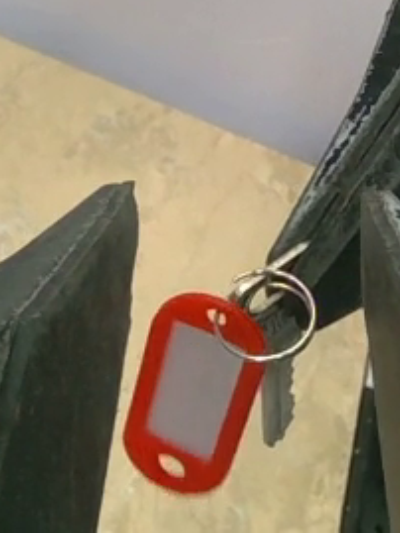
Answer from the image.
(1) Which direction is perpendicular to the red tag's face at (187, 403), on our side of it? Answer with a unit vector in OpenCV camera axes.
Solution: (-0.09, 0.09, -0.99)
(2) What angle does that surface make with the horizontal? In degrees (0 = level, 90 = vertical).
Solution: 44°
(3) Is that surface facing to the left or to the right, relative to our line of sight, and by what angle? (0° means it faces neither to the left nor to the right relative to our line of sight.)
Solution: 6° left
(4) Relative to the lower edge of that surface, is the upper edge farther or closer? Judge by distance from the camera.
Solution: closer
